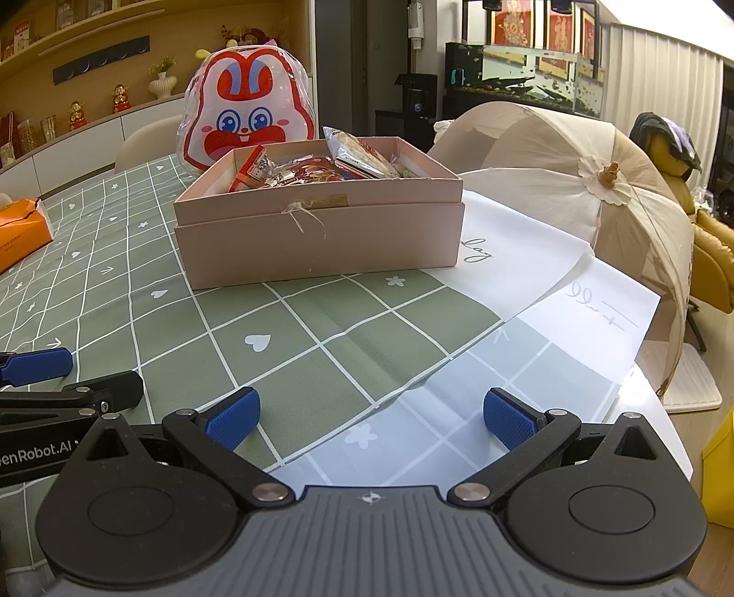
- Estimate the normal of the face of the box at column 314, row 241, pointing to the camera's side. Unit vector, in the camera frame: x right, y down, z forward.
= x=0.15, y=0.53, z=-0.83
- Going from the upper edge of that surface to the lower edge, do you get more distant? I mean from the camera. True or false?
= true
